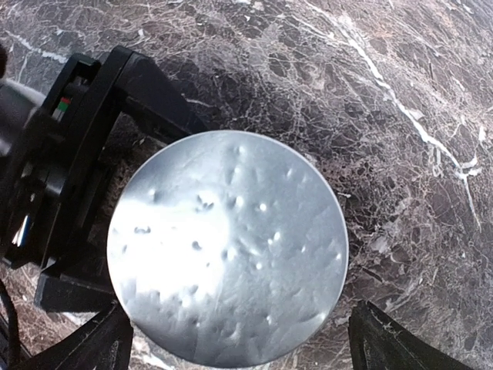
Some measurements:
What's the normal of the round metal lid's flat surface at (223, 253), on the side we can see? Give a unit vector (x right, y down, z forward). [-0.04, -0.15, -0.99]
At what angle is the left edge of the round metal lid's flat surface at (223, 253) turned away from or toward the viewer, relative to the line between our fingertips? away by 3 degrees
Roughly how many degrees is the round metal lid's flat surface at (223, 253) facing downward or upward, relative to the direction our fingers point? up by 34 degrees
